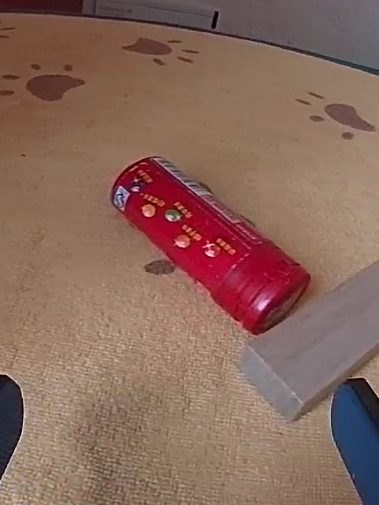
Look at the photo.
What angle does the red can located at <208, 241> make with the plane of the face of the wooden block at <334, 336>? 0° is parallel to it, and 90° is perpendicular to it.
2°
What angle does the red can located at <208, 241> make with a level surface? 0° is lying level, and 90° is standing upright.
0°
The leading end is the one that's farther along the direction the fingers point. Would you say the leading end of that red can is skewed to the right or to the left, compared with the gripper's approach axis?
To the left
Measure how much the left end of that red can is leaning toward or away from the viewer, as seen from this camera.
Away from the viewer by 29°
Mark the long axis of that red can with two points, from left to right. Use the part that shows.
<125, 166> and <289, 317>
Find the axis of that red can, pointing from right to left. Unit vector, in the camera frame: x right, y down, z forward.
(-0.63, -0.61, 0.48)
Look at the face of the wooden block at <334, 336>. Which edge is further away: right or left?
The right edge
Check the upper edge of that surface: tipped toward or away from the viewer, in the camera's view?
Away from the viewer
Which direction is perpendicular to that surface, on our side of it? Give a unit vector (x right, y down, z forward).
(0.19, -0.69, -0.70)
